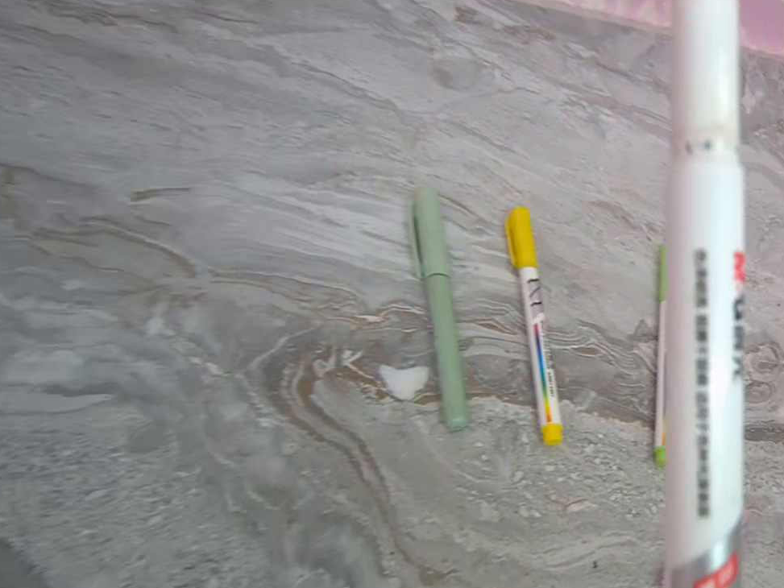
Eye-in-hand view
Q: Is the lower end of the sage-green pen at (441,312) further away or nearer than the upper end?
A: nearer
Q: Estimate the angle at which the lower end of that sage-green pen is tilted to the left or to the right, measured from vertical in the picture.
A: to the right by 9 degrees
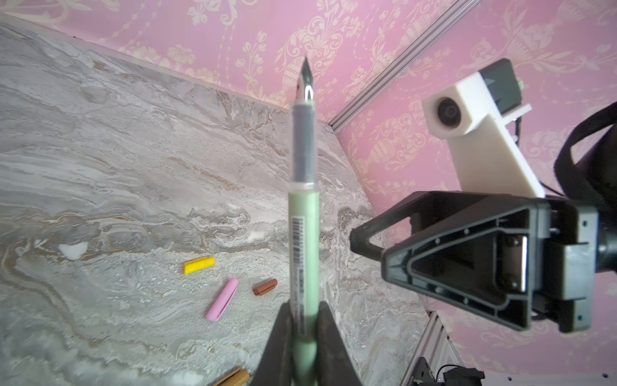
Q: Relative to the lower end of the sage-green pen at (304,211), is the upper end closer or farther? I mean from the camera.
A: closer
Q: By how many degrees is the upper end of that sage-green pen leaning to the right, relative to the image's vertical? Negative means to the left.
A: -1
